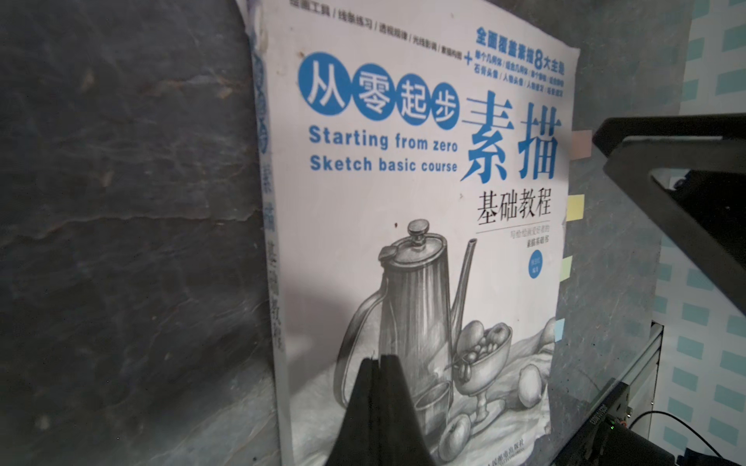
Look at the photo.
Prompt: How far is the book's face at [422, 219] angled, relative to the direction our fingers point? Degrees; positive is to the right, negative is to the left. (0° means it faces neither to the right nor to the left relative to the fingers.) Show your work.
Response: Normal (right, down, forward): (0.49, 0.16, -0.86)
Fingers: (0.01, -0.47, 0.88)
Result: 31

